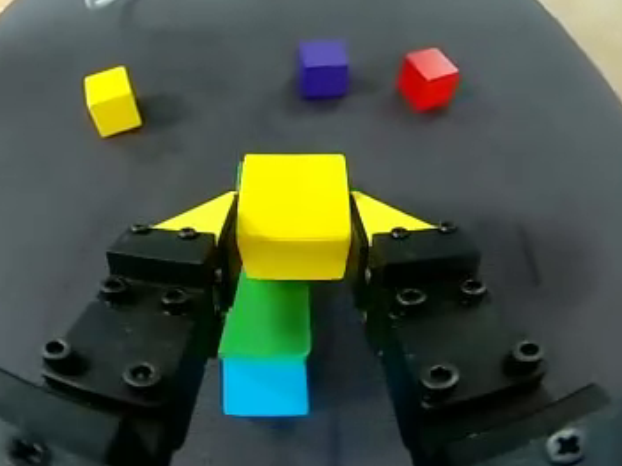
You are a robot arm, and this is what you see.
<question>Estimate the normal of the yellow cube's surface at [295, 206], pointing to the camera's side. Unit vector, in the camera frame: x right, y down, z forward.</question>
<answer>(0.01, -0.44, -0.90)</answer>
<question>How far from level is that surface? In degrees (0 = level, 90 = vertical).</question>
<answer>3°</answer>
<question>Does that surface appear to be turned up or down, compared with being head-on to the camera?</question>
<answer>up</answer>
